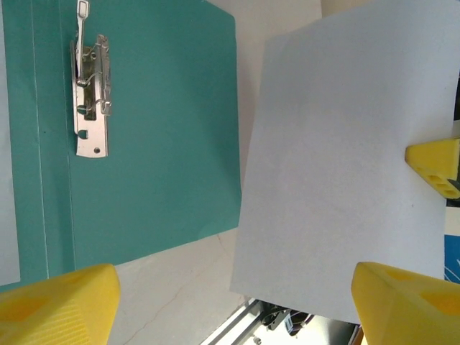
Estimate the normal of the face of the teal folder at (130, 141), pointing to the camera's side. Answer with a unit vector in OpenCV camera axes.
x=0.75, y=-0.01, z=-0.66

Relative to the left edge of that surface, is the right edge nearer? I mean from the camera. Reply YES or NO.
NO

